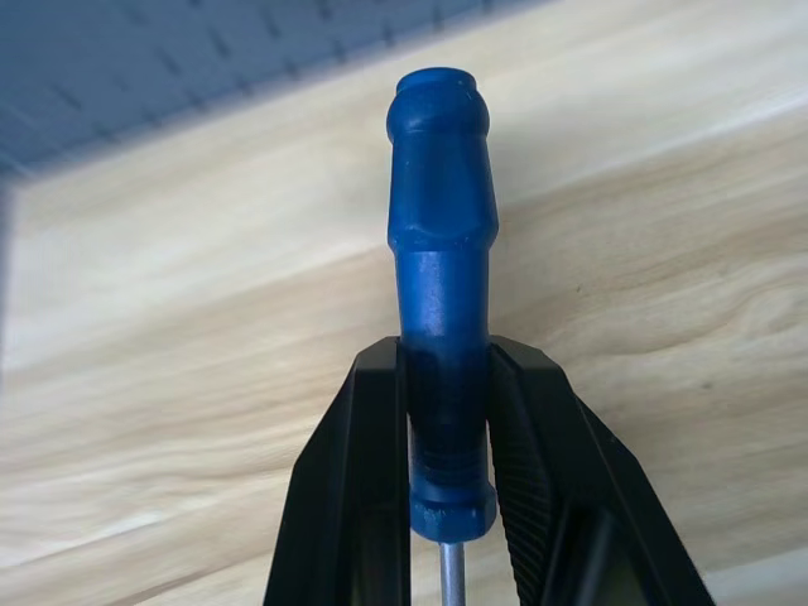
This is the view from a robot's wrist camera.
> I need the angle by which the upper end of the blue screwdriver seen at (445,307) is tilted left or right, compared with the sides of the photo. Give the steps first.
Ends: upper (434,68); lower (455,548)
Result: Left by 3 degrees.
